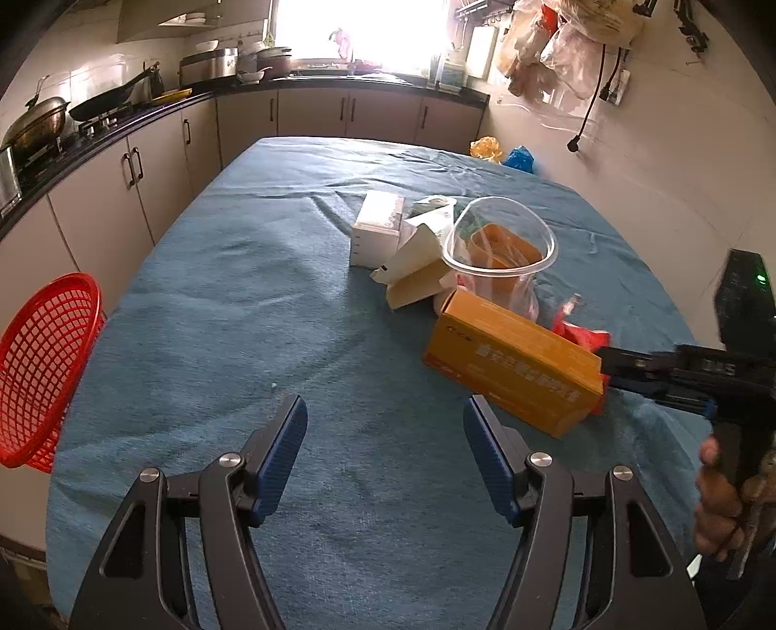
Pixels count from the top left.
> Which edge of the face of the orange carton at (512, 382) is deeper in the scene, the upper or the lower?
The lower edge.
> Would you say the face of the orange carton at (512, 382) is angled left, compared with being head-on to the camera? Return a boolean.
True
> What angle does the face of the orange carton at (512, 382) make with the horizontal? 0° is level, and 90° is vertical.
85°.
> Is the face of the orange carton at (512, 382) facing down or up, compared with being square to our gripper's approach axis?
Down.
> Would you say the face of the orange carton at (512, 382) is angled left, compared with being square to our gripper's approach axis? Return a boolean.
True
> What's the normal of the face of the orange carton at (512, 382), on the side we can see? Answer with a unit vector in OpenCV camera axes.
(-0.49, 0.52, -0.70)
